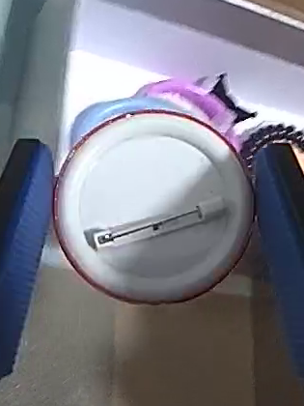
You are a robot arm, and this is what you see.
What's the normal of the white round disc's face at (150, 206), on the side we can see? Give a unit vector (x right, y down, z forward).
x=0.00, y=-0.12, z=-0.99
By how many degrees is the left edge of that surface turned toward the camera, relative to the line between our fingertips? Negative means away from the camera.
-1
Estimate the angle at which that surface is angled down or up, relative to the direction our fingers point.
40° up
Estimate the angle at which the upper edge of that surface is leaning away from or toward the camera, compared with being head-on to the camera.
6° away
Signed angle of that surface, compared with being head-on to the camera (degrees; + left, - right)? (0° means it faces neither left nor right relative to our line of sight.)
0
